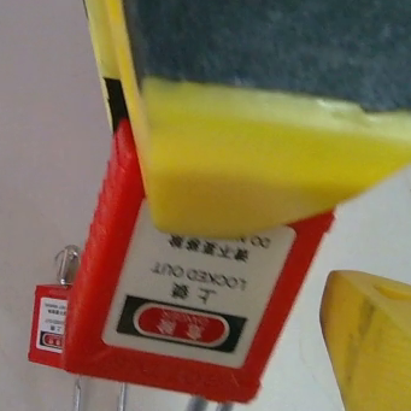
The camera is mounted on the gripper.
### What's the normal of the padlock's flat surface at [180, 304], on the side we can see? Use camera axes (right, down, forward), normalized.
x=0.19, y=0.45, z=-0.87

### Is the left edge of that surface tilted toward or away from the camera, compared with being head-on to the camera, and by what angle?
Toward by 10 degrees.

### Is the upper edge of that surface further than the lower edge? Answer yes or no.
No.

